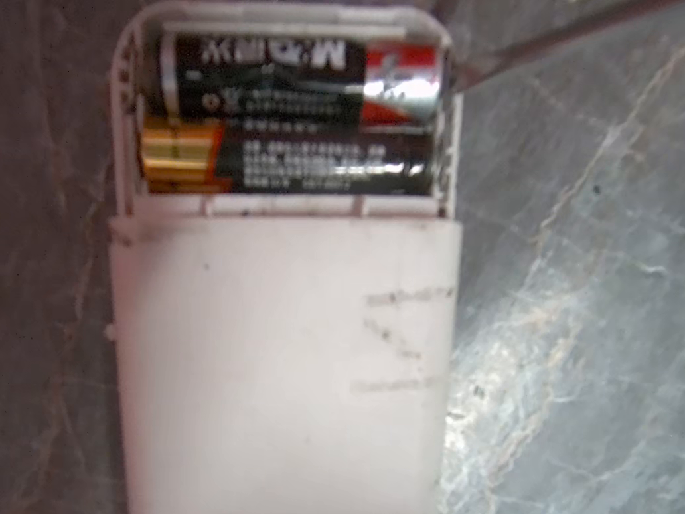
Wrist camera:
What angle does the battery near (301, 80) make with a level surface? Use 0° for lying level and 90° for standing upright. 2 degrees
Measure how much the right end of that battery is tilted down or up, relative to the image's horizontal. 3 degrees down
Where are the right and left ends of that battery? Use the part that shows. (444, 89) and (158, 72)
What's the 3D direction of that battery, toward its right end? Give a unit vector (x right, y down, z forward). x=0.98, y=0.06, z=0.17
